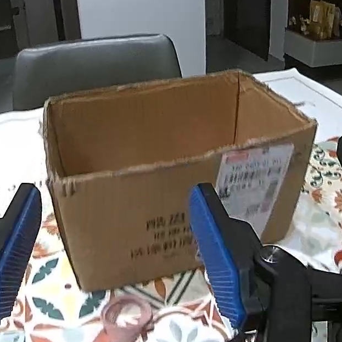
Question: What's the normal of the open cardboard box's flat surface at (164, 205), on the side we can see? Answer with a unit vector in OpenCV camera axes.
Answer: x=0.32, y=0.59, z=-0.74

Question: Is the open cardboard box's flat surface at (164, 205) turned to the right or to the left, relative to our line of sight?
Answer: right

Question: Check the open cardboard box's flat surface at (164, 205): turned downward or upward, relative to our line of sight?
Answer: down

